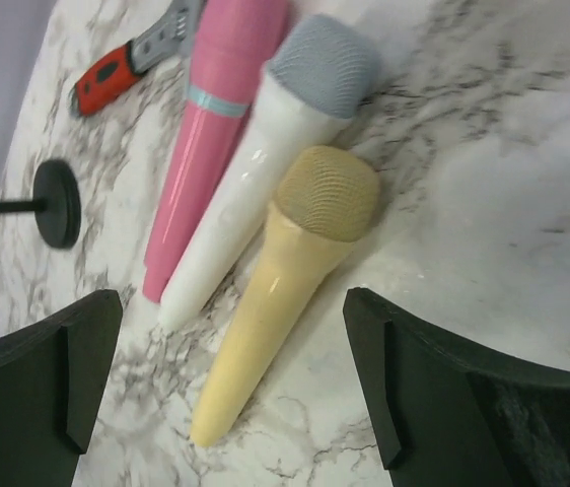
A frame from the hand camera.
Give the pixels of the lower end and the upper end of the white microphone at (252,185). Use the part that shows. (164,328) and (349,26)
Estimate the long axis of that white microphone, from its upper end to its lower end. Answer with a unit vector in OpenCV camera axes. [-0.49, 0.62, 0.62]
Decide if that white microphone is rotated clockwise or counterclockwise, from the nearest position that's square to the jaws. CW.
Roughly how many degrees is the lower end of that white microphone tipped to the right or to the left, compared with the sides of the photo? Left by 31 degrees.
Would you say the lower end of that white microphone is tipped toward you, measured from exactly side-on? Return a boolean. False
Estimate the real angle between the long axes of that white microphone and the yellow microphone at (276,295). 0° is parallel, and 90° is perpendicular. 12 degrees.
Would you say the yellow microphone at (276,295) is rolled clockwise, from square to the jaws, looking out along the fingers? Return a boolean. True
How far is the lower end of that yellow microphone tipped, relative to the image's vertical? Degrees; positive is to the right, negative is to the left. -27
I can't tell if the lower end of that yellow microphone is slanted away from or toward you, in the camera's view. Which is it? Away.
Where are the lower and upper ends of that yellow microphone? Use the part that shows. (199,445) and (349,153)
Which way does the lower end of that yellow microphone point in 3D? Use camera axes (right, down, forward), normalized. [-0.36, 0.76, 0.54]
